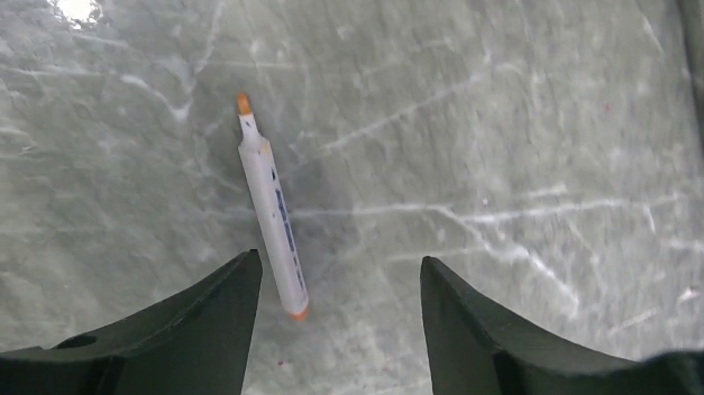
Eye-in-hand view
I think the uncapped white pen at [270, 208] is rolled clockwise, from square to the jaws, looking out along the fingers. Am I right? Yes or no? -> No
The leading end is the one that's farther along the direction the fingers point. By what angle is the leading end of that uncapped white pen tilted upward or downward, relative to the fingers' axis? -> Up by 70 deg
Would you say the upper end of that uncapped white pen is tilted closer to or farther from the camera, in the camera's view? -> Closer
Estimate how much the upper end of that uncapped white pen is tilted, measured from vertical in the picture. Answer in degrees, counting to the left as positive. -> 15
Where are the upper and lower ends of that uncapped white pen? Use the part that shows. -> [240, 93] and [300, 320]
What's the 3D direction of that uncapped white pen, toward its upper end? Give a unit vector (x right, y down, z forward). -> (-0.14, -0.87, -0.48)
